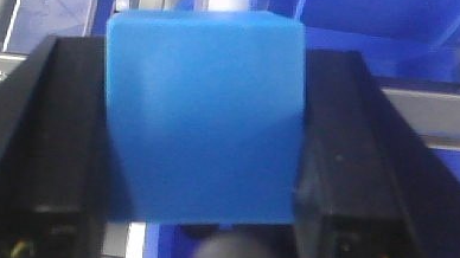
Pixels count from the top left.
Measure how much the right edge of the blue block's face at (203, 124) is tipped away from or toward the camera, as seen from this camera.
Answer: 2° away
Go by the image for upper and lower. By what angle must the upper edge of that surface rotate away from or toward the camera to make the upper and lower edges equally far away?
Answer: Turn it 20° away from the camera
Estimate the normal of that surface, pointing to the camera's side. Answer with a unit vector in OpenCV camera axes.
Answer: [0.08, 0.35, -0.94]
